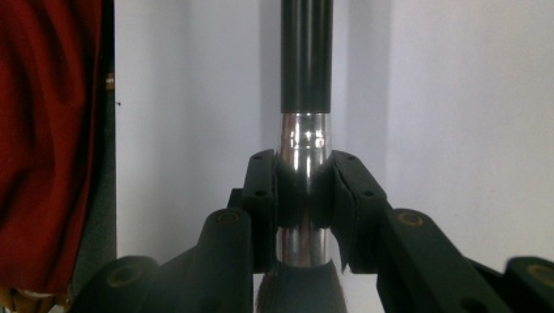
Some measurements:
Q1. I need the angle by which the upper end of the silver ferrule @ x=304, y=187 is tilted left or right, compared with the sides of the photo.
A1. 1 degree right

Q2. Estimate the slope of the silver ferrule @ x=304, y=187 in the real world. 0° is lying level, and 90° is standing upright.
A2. 3 degrees

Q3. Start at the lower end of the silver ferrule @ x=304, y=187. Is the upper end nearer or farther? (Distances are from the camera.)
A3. nearer

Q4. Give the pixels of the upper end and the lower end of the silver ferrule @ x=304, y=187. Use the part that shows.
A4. x=305, y=113 and x=303, y=266

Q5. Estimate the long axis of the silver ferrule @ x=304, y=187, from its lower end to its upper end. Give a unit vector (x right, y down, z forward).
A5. [-0.01, -0.99, -0.16]

